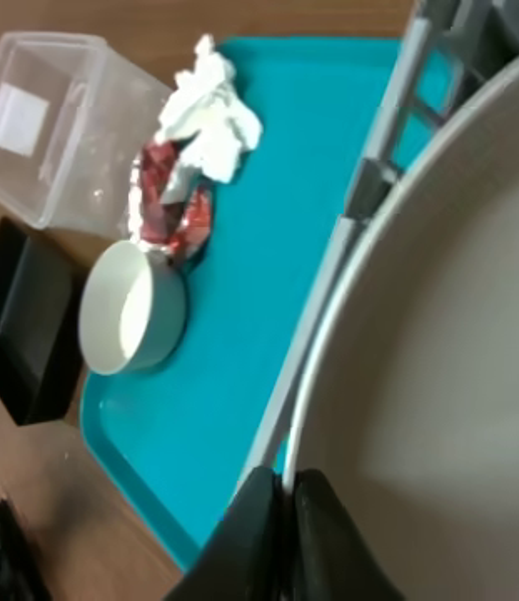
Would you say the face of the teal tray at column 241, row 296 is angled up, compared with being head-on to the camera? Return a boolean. true
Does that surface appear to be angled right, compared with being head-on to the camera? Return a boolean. false
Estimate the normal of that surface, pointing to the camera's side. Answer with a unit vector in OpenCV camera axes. x=-0.70, y=-0.17, z=-0.69
